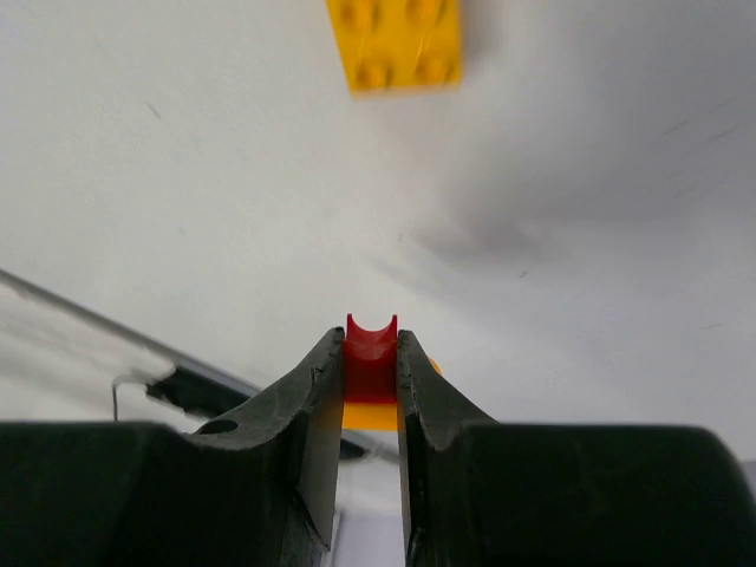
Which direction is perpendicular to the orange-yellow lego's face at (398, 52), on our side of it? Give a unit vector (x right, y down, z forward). [-0.17, 0.78, -0.61]
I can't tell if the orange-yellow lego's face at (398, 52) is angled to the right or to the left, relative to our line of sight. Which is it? left
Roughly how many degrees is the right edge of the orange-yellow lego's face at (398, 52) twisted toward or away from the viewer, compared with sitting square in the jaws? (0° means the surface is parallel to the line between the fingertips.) toward by 9 degrees
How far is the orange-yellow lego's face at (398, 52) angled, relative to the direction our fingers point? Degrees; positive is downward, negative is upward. 1
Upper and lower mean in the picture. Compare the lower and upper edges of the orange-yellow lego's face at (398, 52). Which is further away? lower
